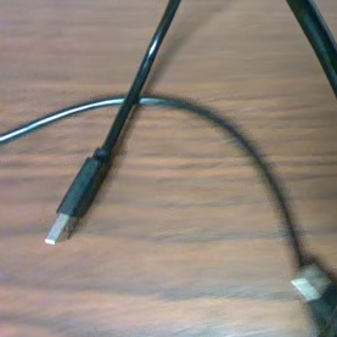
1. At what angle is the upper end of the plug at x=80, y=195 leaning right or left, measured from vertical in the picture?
28 deg right.
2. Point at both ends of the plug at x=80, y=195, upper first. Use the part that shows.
x=104, y=150 and x=53, y=244
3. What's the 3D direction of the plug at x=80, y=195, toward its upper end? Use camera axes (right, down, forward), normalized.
x=0.39, y=-0.92, z=0.00
